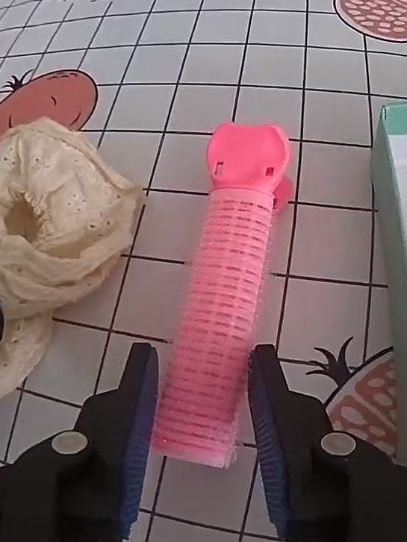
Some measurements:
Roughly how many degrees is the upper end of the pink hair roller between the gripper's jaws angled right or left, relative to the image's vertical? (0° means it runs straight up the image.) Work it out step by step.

Ends: upper x=258, y=121; lower x=184, y=460
Result: 12 deg right

